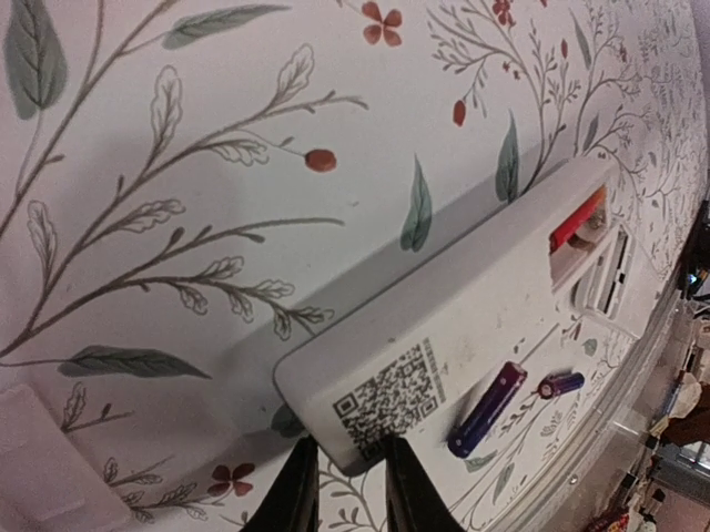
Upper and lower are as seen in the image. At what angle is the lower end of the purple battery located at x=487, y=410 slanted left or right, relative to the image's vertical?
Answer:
left by 36°
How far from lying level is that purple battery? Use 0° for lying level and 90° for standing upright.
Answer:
11°
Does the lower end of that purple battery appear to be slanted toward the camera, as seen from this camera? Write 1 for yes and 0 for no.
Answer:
0
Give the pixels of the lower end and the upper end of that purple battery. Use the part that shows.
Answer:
x=454, y=454 and x=519, y=365
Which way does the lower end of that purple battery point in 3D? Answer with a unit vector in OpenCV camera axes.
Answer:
x=-0.48, y=0.87, z=0.15
